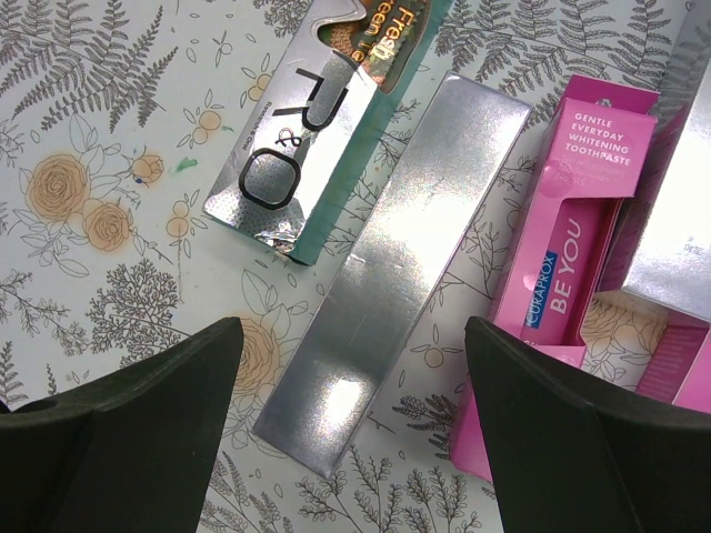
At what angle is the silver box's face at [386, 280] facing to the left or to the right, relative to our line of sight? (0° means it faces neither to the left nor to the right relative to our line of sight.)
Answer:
Left by 4 deg
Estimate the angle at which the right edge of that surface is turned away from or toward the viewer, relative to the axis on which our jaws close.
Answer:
Toward by 8 deg
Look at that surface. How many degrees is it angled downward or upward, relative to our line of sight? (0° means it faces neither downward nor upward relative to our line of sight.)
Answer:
Up by 3 deg
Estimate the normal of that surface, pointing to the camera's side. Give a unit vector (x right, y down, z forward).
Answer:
x=-0.15, y=-0.09, z=-0.98
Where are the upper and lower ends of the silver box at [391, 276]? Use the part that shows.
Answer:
[490, 87] and [294, 460]
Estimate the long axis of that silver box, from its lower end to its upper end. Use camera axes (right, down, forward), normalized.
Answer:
x=0.47, y=-0.88, z=0.01
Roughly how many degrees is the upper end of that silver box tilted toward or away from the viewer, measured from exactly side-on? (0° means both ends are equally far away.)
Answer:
Away by 2 deg
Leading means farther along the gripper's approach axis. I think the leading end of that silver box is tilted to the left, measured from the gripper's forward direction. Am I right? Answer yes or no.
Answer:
No
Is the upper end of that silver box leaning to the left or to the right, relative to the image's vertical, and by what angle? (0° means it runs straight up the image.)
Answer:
Right by 28 deg
